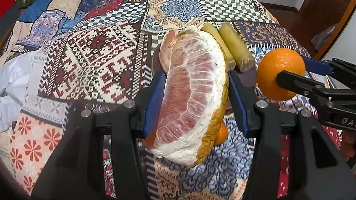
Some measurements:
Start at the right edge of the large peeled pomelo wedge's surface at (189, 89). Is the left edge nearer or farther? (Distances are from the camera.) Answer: Farther.
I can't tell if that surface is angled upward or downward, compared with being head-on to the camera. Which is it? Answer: Up.
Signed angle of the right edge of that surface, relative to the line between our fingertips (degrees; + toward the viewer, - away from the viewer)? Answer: 19
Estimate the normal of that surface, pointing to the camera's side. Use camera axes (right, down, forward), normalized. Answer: [-0.40, -0.31, -0.86]
